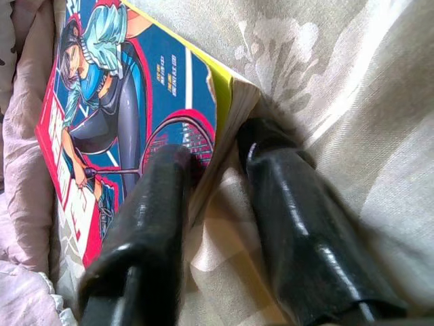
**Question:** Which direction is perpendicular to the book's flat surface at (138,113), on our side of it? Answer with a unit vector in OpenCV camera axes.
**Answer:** [-0.73, 0.02, -0.69]

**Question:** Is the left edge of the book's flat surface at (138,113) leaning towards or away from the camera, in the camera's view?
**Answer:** away from the camera

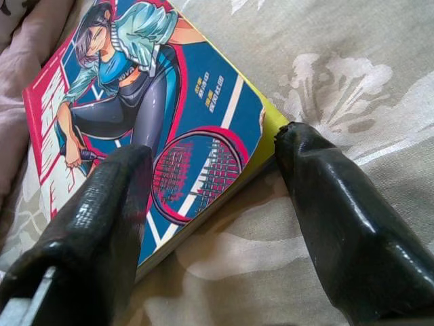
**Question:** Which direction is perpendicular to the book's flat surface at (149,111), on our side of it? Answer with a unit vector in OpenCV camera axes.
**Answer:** [-0.55, -0.22, -0.81]

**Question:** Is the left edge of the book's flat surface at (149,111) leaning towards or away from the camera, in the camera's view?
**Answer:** away from the camera

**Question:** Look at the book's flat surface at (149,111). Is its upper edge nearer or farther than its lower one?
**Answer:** farther

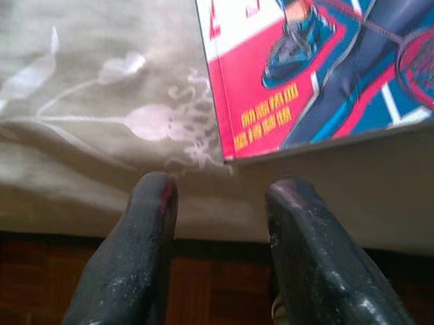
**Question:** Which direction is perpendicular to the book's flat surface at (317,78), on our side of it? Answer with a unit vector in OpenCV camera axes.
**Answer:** [-0.45, -0.17, -0.88]

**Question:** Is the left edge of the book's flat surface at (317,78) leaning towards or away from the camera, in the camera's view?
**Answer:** away from the camera

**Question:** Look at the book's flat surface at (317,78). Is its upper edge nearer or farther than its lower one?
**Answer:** farther

